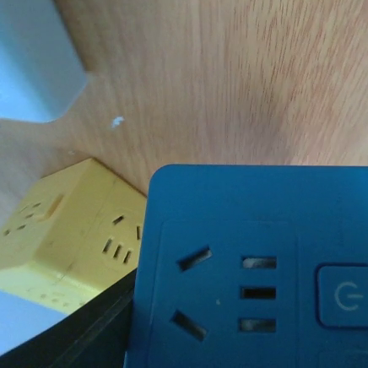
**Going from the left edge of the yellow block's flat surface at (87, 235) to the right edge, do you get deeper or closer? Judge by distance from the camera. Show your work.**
Normal (right, down, forward): (0.70, -0.22, -0.68)
Result: deeper

